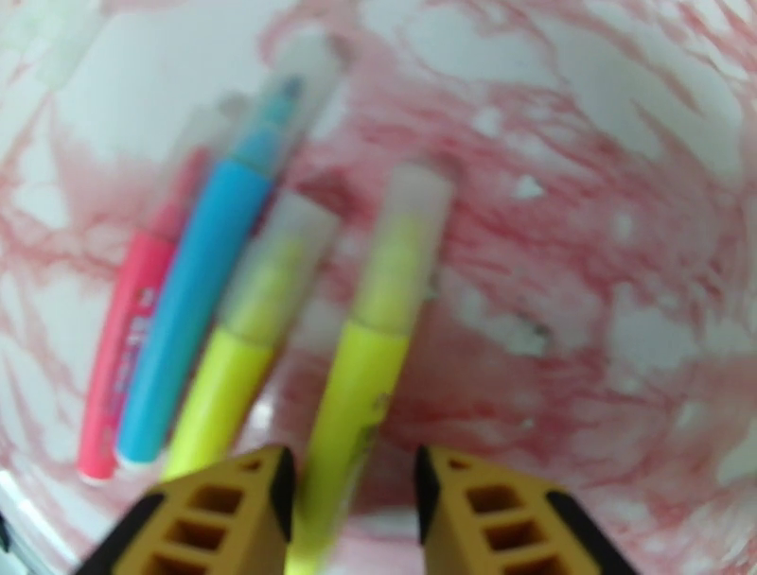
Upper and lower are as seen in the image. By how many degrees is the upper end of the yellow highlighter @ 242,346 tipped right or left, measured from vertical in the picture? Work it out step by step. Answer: Ends: upper 312,202; lower 182,489
Result: Right by 24°.
